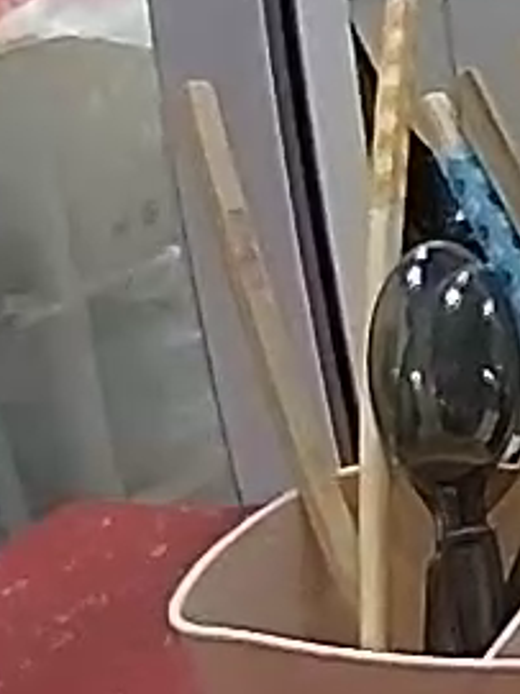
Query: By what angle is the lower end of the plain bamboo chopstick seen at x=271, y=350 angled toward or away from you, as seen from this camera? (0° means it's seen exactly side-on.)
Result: 21° toward me.
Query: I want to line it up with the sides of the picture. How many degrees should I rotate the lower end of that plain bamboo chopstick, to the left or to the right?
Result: Turn it 18° to the left.
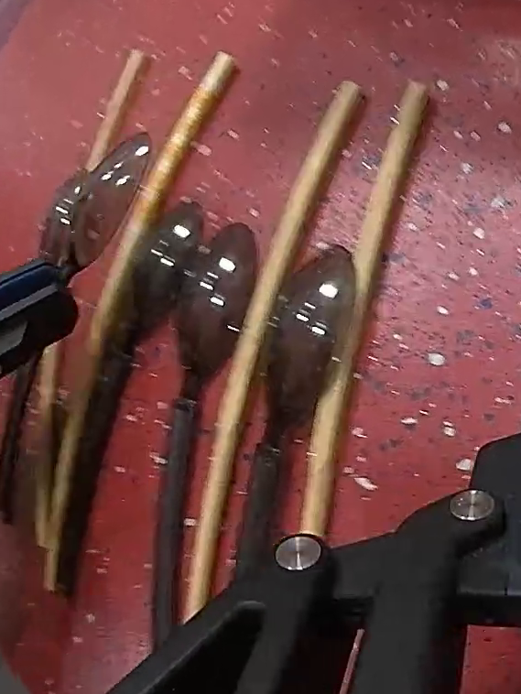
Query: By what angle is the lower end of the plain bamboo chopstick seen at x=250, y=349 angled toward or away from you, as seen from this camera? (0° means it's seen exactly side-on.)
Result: 3° toward me.
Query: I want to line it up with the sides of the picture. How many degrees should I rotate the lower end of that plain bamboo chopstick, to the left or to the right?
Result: Turn it 16° to the right.
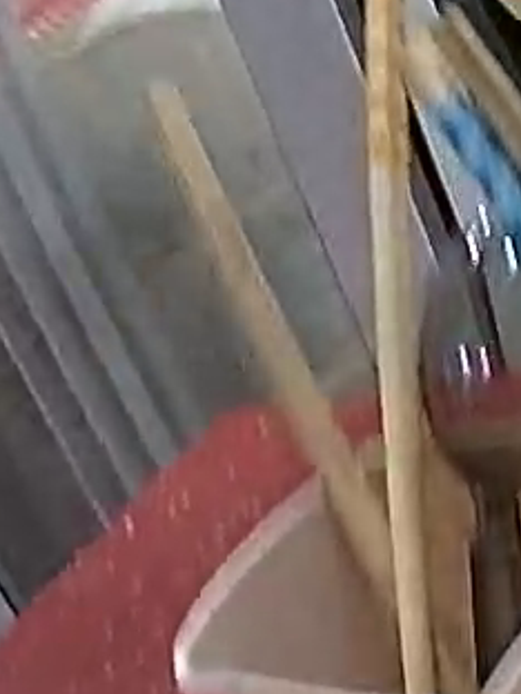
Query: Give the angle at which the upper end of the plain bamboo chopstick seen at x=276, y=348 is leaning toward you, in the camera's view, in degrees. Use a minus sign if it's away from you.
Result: -21
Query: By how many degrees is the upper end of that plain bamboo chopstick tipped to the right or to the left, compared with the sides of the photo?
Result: 25° to the left.
